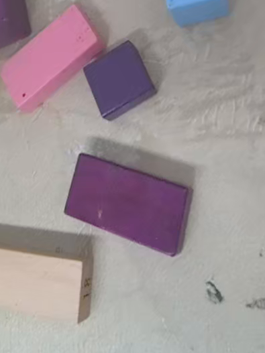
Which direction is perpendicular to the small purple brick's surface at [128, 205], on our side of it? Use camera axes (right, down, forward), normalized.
x=-0.31, y=-0.02, z=-0.95
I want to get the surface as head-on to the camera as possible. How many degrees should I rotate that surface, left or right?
turn it right by 18°
